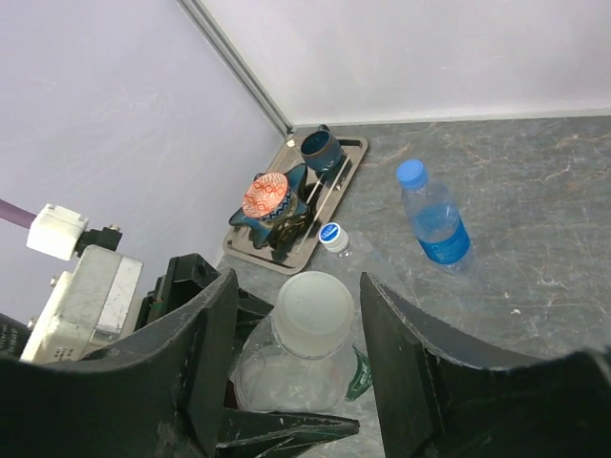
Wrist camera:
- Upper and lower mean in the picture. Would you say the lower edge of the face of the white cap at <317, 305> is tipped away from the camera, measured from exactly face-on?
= nope
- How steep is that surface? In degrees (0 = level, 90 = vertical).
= 30°
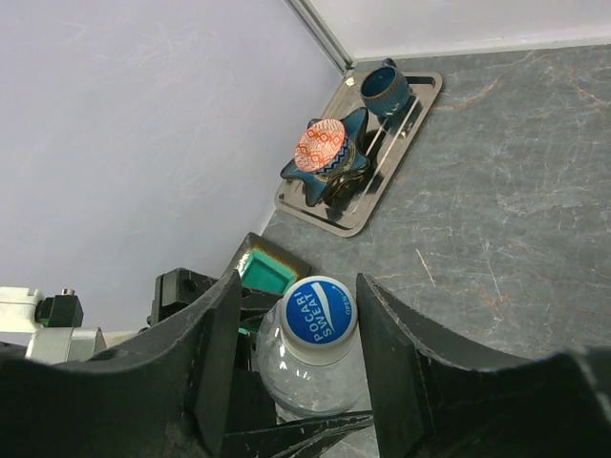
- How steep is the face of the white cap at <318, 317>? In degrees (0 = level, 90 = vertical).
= 35°
